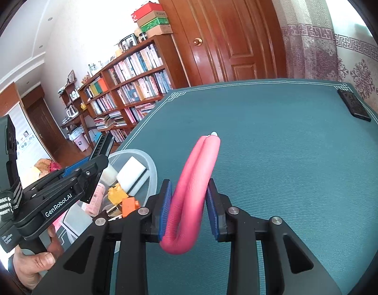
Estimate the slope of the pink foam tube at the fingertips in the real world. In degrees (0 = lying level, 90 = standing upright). 13 degrees.
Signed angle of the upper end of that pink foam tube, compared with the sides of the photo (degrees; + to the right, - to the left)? 18
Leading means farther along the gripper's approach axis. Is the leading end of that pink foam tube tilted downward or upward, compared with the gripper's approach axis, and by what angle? Up by 46 degrees.
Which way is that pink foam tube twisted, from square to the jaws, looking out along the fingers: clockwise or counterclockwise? CW.
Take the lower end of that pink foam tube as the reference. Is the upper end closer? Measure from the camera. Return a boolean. False
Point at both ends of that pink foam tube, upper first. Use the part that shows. x=209, y=133 and x=171, y=254
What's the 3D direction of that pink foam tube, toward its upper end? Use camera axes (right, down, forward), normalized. x=0.29, y=-0.84, z=0.46
